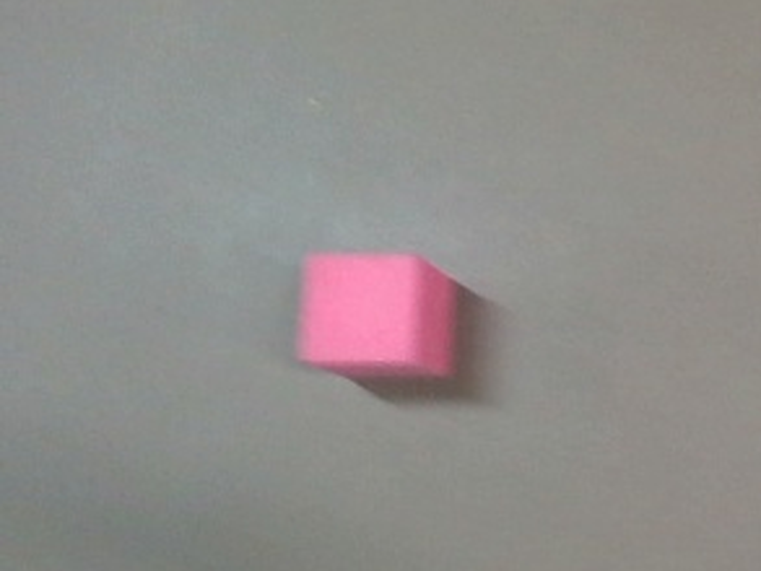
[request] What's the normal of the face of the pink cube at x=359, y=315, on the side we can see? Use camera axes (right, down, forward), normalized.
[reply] (-0.39, -0.23, -0.89)
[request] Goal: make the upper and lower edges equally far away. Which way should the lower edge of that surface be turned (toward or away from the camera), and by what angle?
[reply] turn it away from the camera by 13°
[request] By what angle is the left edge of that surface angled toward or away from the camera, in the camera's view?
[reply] away from the camera by 24°
